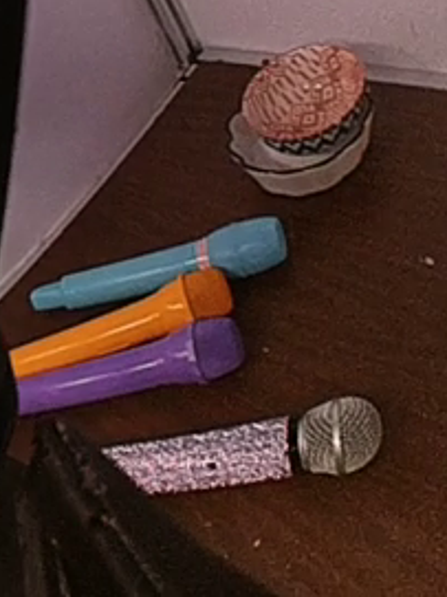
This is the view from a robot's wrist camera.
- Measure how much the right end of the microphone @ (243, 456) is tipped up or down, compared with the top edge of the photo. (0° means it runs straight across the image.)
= 9 degrees up
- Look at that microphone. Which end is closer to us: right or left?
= right
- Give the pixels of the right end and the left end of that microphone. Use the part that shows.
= (381, 430) and (104, 471)
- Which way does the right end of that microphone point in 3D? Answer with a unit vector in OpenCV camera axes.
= x=0.94, y=-0.20, z=-0.26
